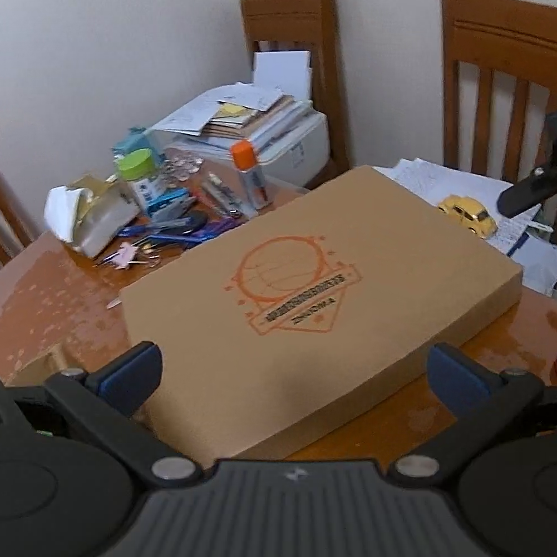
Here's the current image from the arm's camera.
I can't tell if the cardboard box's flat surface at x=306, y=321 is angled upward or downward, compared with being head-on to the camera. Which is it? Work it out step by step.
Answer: Normal (right, down, forward): x=-0.28, y=-0.68, z=-0.68
Result: up
